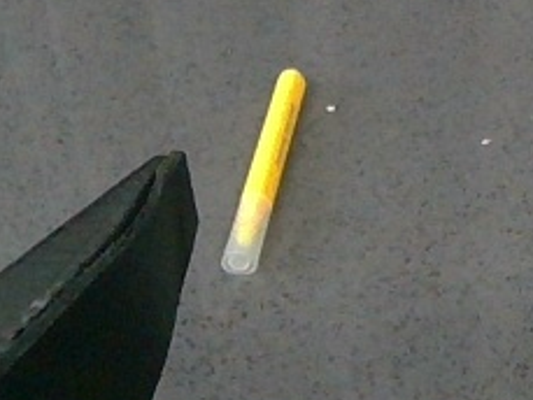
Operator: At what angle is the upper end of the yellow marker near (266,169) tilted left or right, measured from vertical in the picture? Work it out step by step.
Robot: Ends: upper (295,70); lower (236,273)
Result: 16 deg right
